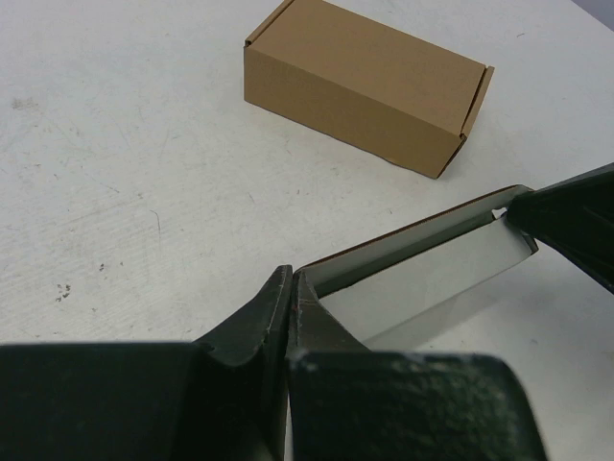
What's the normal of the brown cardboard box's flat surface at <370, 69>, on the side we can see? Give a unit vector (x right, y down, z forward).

[0.11, -0.48, -0.87]

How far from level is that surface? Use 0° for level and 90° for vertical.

0°.

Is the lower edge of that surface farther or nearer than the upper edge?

Nearer.

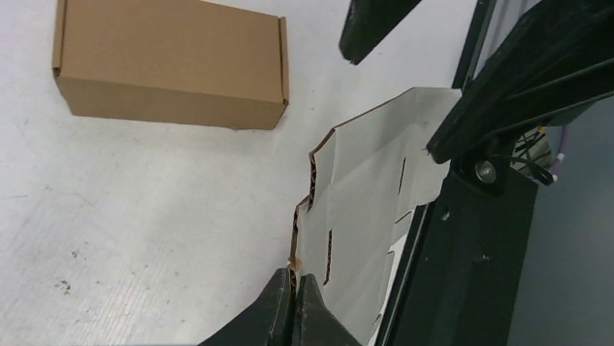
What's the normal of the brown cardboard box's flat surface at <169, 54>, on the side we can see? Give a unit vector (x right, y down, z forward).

[0.34, -0.35, -0.87]

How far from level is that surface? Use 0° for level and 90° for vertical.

1°.

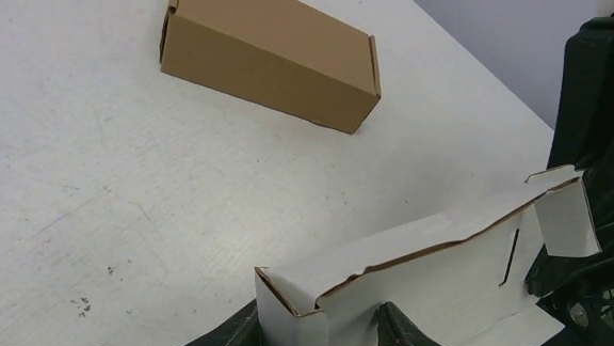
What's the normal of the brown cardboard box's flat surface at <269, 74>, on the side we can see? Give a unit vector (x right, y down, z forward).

[0.03, 0.74, -0.67]

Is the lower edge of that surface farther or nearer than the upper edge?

Farther.

